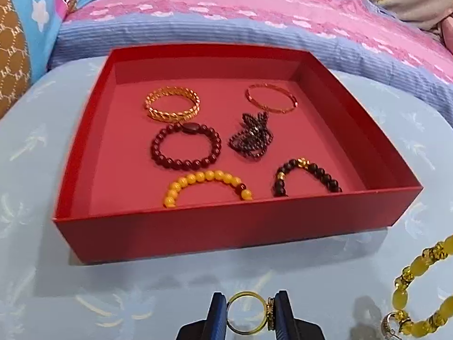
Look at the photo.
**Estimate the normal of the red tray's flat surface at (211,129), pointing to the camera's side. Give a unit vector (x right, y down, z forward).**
[0.09, -0.71, -0.70]

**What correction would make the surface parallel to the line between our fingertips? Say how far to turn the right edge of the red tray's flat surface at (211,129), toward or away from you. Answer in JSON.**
{"turn": "toward", "degrees": 8}

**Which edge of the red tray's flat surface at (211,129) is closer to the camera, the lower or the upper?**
lower

